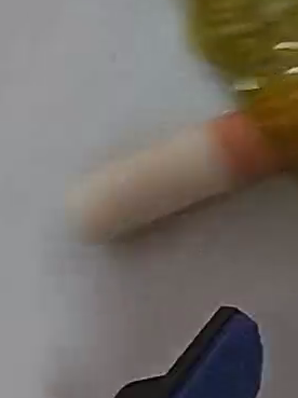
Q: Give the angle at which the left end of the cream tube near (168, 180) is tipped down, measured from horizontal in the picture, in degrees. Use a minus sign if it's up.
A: 25
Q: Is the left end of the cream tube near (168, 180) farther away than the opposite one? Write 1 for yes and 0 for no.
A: 1
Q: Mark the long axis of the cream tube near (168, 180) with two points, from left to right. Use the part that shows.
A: (72, 227) and (265, 135)
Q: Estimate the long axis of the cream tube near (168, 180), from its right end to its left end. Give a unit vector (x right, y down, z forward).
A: (-0.83, 0.38, 0.41)
